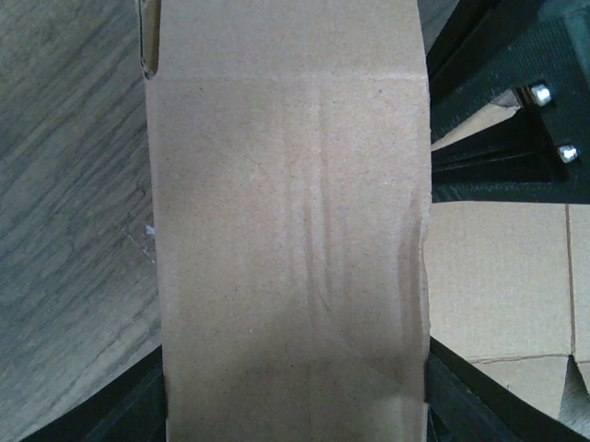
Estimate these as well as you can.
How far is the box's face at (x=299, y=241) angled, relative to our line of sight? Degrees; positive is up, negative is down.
-6
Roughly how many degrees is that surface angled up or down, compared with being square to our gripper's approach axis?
Up by 21°.
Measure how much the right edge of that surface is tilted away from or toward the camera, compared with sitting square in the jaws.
Away by 6°.
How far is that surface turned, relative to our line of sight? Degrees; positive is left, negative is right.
-6
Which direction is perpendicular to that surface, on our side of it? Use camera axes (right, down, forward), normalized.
(0.09, 0.05, -0.99)
